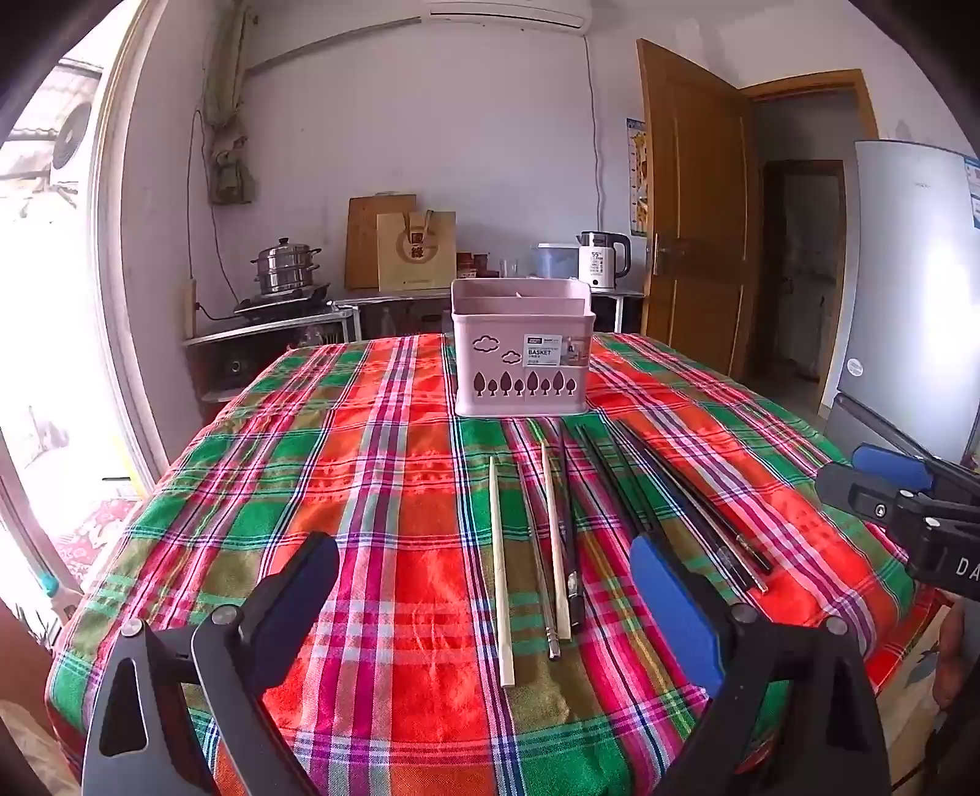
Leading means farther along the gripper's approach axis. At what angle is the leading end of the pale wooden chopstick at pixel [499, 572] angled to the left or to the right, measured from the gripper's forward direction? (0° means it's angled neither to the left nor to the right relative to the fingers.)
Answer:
to the left by 1°
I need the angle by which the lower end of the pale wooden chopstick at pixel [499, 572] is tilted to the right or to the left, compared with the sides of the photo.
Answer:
to the right by 4°
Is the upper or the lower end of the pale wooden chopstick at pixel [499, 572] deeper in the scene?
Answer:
the upper end
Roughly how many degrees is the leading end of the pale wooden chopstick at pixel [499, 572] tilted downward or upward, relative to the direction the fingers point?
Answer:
upward by 14°
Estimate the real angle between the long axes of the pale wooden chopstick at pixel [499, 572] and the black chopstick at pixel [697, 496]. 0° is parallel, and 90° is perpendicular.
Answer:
11°
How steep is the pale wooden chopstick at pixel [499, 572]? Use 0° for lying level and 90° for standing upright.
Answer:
1°
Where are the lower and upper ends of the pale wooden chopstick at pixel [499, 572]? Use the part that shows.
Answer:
[507, 686] and [491, 457]
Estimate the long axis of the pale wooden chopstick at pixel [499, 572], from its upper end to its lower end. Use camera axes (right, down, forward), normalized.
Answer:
x=0.04, y=0.42, z=-0.91
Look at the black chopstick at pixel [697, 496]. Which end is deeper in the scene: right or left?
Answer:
the left end
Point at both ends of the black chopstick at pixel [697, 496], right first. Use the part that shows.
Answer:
[771, 573] and [616, 421]
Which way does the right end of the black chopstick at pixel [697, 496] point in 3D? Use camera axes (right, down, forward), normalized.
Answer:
x=0.23, y=0.38, z=-0.90
